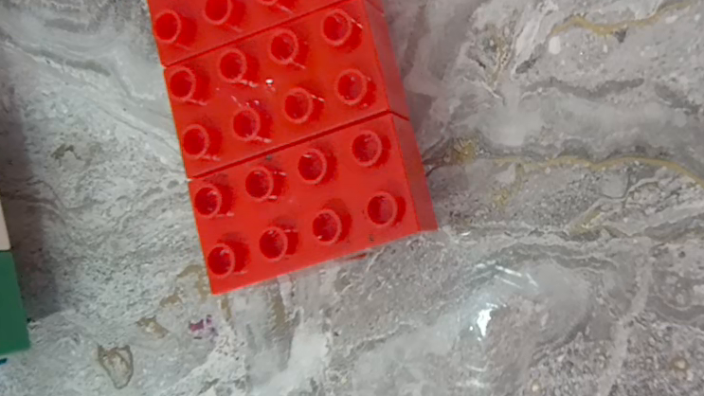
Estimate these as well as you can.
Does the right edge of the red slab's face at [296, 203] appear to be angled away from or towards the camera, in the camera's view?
Towards.
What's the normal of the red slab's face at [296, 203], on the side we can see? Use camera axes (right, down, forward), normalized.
(-0.38, -0.08, -0.92)
